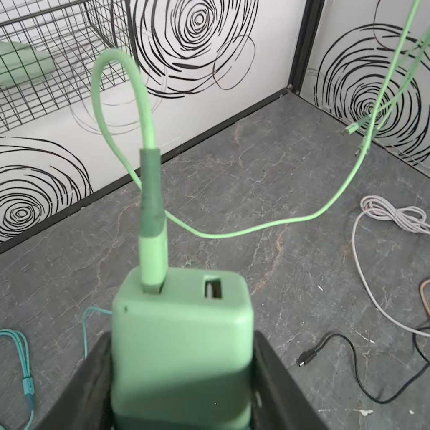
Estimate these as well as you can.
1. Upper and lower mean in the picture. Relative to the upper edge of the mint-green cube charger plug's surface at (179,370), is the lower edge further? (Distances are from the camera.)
yes
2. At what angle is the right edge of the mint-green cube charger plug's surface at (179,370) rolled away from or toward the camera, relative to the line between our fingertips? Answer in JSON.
{"direction": "toward", "degrees": 6}
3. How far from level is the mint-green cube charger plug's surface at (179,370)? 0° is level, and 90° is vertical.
46°
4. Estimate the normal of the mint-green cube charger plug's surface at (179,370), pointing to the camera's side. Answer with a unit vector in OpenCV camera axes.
[0.03, 0.22, -0.97]
